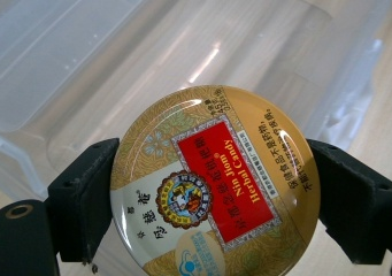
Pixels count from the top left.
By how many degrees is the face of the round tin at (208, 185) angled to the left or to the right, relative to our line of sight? Right by 6 degrees.
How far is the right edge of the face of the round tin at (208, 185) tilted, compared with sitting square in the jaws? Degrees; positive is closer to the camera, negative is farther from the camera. -2
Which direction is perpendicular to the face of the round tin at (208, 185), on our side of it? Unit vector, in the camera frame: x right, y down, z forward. (0.06, -0.14, -0.99)
